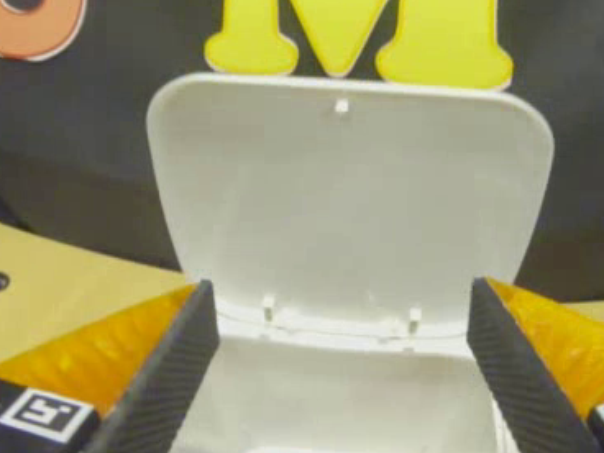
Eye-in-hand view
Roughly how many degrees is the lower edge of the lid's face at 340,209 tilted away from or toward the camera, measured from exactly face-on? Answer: 40° away
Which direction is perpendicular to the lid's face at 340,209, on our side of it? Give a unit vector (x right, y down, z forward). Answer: x=-0.14, y=0.67, z=-0.73
